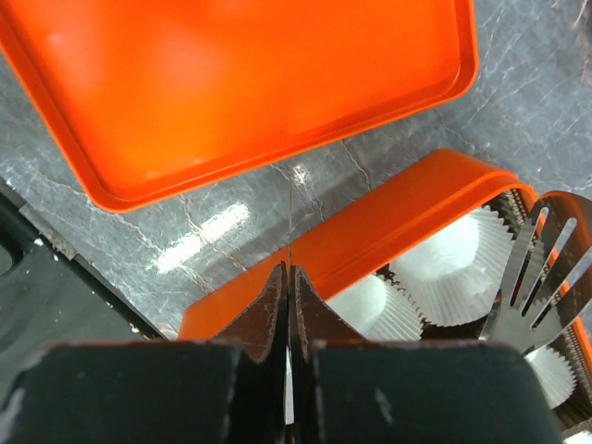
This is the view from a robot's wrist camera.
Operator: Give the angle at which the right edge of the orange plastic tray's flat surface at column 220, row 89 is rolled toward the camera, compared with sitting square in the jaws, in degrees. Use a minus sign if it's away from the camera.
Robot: -6
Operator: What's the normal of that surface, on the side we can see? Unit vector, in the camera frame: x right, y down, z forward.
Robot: (0.12, 0.39, -0.91)
